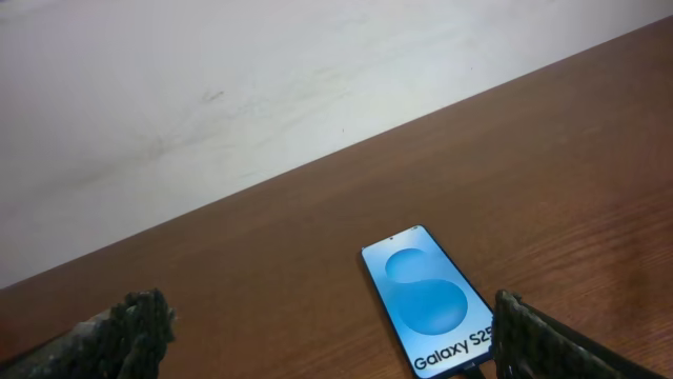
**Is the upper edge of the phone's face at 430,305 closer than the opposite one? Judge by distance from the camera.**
No

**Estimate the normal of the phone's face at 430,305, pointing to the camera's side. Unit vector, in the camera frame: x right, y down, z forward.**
[-0.34, -0.81, -0.47]

